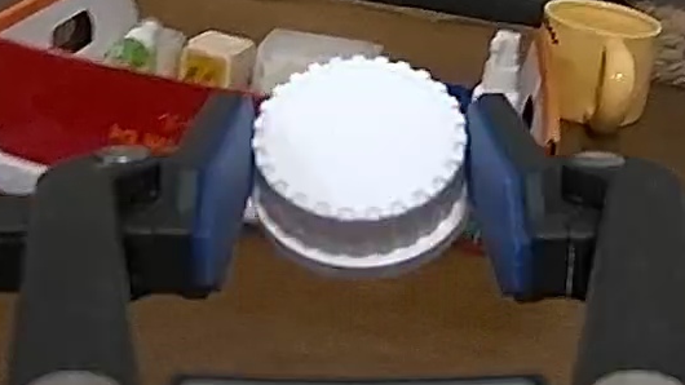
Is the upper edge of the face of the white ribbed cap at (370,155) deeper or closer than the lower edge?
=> Deeper
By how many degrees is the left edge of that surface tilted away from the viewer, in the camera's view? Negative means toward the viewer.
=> 1
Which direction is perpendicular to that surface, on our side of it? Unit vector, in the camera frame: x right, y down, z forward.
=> [-0.04, -0.53, -0.85]
